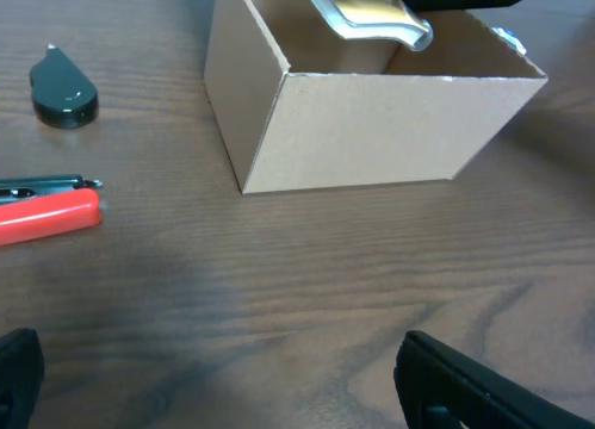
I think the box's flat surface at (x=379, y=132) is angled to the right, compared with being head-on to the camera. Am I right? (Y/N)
Y
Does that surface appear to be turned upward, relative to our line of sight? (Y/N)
N
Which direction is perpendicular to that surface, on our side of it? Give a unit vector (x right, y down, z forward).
[0.33, 0.82, -0.47]
